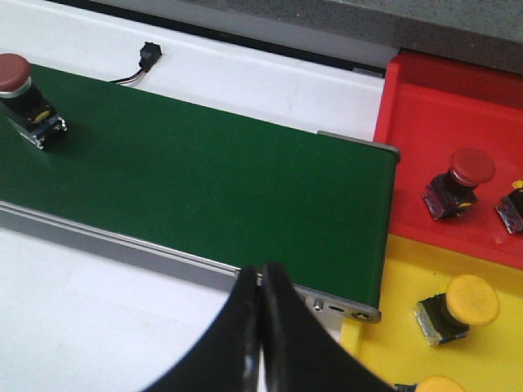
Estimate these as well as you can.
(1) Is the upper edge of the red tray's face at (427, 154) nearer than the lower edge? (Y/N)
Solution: N
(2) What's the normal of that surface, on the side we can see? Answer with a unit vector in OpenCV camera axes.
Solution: (0.04, -0.51, -0.86)
